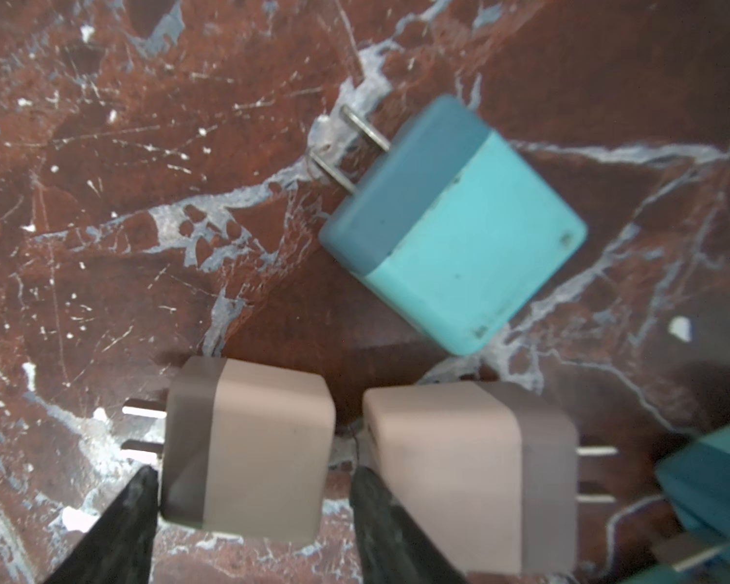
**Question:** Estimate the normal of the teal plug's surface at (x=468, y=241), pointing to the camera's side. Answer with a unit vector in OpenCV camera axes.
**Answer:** x=0.26, y=0.17, z=-0.95

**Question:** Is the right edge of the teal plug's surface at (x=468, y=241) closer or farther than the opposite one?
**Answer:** Farther

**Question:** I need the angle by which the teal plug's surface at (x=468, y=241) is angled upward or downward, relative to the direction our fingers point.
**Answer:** 17 degrees up

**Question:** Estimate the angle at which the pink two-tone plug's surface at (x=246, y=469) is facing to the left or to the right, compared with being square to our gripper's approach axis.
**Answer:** 3 degrees left

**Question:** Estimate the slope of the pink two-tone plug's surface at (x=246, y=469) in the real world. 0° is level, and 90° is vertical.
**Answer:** 4 degrees

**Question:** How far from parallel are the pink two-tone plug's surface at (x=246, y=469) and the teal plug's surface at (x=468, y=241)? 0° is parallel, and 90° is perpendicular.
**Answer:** 5 degrees

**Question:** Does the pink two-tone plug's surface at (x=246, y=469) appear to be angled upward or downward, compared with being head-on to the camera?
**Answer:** Down

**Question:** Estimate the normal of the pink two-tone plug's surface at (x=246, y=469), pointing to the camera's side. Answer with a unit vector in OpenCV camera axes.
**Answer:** x=0.29, y=0.09, z=-0.95

